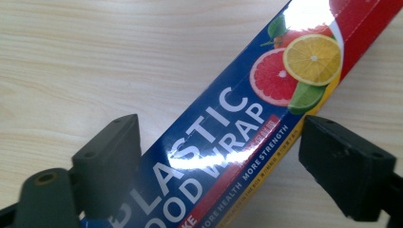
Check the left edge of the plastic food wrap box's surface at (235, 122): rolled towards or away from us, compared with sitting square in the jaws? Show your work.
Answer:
Normal (right, down, forward): (-0.17, -0.30, -0.94)
Line between the fingertips: (1.00, 0.01, 0.01)
Result: away from us
